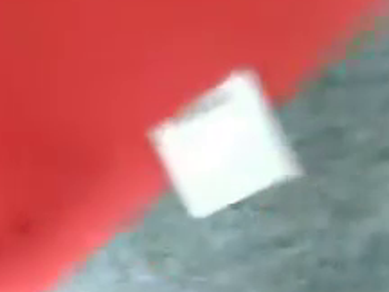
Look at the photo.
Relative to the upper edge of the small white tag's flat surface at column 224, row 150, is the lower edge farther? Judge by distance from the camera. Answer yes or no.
yes
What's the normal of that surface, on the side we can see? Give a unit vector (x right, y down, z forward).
x=0.33, y=0.49, z=-0.81
